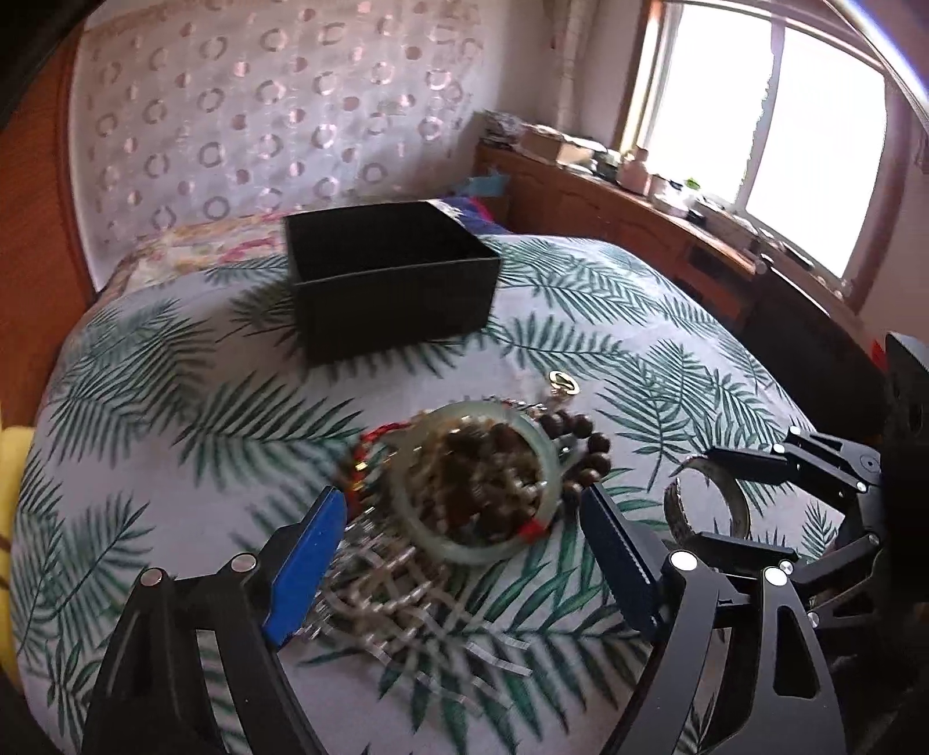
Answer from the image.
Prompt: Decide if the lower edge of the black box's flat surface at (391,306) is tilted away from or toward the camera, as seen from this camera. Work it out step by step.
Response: Normal (right, down, forward): (0.47, 0.67, -0.58)
Result: Away

